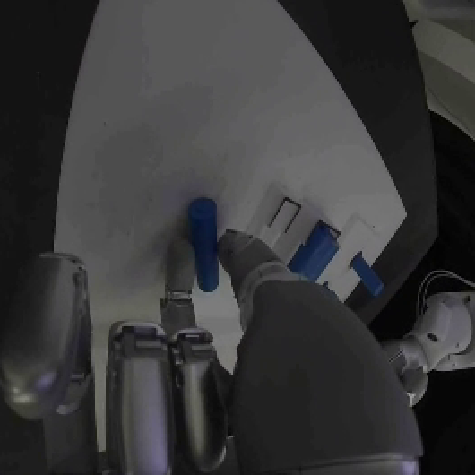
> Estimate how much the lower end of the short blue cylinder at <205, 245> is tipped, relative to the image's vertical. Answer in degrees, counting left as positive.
-6
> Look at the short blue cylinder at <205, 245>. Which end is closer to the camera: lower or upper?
the upper end
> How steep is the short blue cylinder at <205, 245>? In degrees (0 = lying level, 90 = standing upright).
3 degrees
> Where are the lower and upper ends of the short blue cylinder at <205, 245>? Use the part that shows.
<209, 291> and <200, 198>
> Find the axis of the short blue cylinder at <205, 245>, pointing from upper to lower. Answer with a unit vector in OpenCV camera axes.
(-0.01, 0.73, 0.69)
